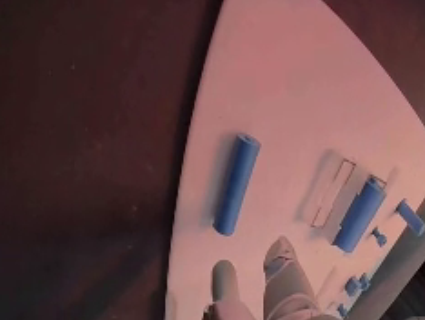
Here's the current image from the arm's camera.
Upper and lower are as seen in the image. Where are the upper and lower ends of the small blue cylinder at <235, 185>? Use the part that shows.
<250, 136> and <222, 234>
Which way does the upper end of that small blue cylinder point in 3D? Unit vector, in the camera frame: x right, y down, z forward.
(0.26, -0.92, -0.30)
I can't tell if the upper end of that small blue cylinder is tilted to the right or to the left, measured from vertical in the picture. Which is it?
to the right
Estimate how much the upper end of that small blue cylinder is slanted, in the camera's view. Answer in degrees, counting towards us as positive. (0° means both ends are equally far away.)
21
